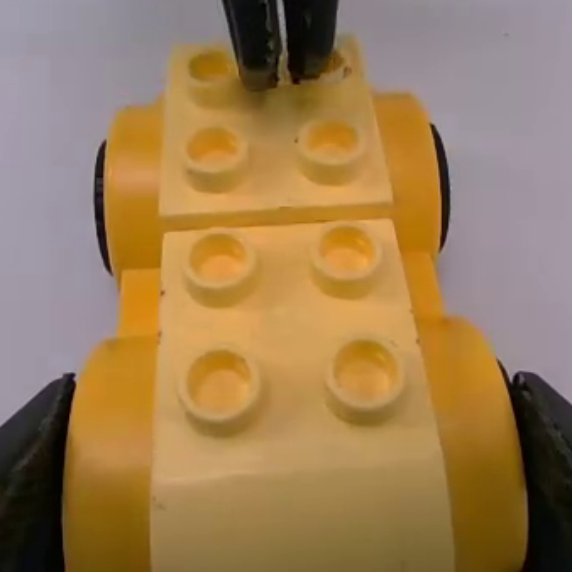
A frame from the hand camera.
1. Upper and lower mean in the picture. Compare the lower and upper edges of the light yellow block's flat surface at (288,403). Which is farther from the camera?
The upper edge.
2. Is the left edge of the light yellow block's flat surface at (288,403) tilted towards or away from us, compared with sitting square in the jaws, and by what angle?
Towards us by 1 deg.
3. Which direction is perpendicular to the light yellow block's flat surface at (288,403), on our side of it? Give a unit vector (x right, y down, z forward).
x=-0.01, y=-0.49, z=-0.87
